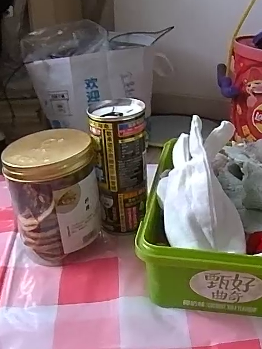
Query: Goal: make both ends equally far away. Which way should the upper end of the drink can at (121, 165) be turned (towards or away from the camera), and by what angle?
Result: turn it away from the camera by 27 deg
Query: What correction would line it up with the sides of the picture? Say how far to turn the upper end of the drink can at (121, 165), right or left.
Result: turn it right by 4 deg
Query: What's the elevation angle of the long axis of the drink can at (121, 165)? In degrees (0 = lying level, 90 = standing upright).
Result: 89 deg
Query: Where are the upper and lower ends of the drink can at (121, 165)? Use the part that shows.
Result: (116, 99) and (126, 233)
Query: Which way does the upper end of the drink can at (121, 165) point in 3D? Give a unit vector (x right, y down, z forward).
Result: [-0.06, -0.88, -0.46]
